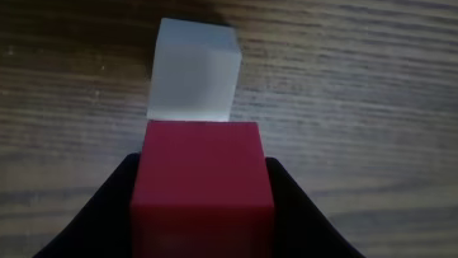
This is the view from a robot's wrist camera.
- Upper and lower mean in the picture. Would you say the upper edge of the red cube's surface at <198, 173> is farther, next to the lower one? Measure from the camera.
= Yes
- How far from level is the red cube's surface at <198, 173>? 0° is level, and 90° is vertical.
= 80°
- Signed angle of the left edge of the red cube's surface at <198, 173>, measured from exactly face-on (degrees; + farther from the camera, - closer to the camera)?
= -5
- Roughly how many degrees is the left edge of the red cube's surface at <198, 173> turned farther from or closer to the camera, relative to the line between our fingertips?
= 4° closer
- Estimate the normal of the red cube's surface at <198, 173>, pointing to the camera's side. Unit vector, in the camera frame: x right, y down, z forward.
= [0.10, -0.76, -0.64]
